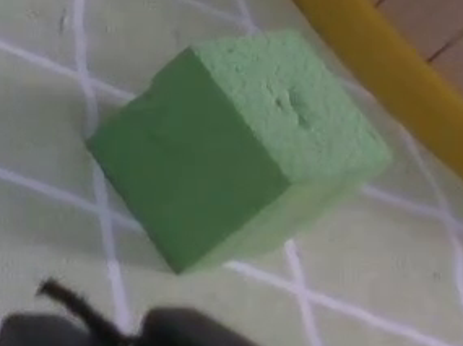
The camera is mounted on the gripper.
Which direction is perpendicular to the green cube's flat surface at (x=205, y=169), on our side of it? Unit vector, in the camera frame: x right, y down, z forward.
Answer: x=-0.58, y=0.18, z=-0.79
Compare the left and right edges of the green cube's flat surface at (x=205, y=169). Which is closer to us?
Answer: Right.
